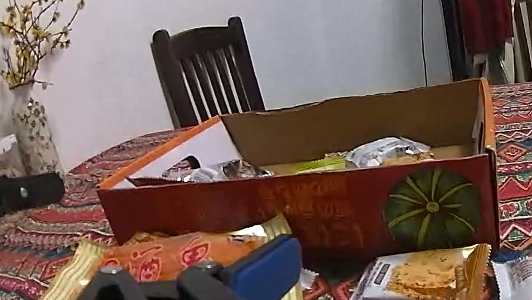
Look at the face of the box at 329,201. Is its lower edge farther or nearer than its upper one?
Farther
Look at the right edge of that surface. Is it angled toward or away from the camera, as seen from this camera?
Toward the camera
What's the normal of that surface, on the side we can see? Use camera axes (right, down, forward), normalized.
[-0.42, 0.37, -0.83]
